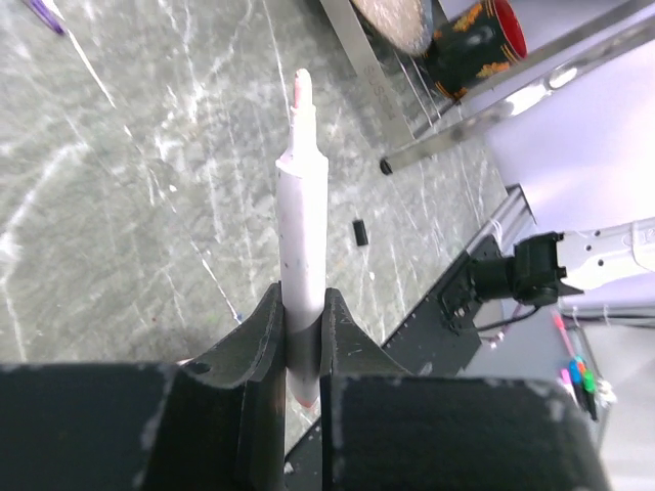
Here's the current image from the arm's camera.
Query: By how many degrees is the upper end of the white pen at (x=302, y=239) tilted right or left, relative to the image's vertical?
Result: left by 1 deg
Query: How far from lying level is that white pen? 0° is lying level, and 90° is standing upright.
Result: 34 deg
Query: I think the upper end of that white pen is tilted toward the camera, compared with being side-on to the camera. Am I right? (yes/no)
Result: yes
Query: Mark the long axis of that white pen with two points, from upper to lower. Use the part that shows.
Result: (x=301, y=69) and (x=304, y=406)
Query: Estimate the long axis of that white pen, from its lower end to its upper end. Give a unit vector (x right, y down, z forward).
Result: x=0.02, y=-0.85, z=-0.52
